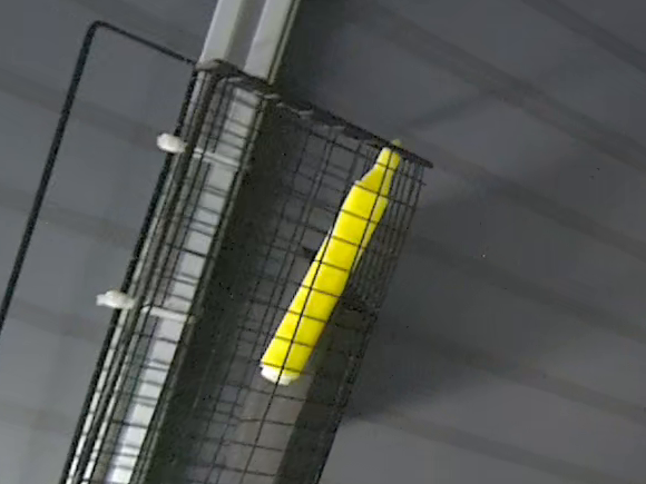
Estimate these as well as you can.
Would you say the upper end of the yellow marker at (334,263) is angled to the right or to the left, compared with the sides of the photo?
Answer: right
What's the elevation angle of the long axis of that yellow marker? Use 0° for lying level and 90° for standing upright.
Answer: 7°
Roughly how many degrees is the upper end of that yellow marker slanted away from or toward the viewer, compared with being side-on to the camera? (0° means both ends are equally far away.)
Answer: 4° toward
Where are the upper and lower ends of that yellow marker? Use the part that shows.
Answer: (392,148) and (274,381)
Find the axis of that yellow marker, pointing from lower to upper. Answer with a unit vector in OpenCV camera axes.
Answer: [0.45, -0.89, -0.05]
